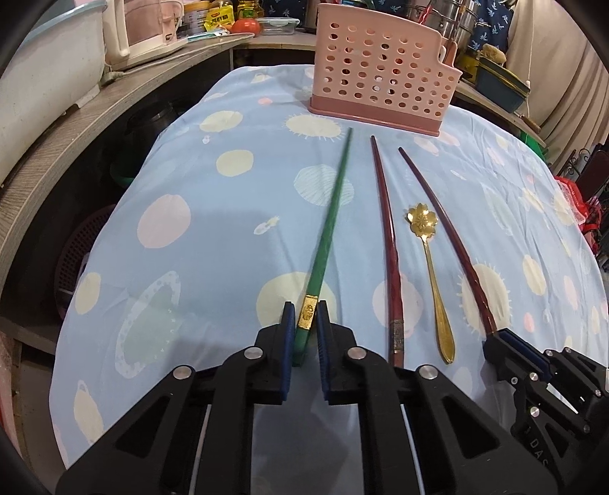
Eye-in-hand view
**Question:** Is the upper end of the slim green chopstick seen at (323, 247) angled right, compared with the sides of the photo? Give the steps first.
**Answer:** Ends: upper (351, 128); lower (292, 366)
Result: yep

